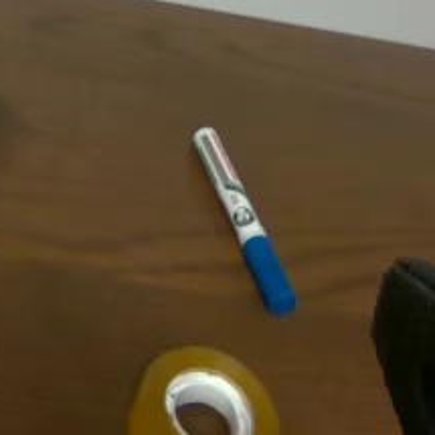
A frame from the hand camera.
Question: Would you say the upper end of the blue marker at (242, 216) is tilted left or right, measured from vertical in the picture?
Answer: left

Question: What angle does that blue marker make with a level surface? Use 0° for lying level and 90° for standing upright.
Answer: 2 deg

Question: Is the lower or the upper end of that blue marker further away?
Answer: upper

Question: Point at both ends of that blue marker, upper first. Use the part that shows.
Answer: (200, 128) and (287, 312)

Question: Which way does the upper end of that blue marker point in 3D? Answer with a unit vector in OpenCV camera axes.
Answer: [-0.29, -0.71, 0.64]

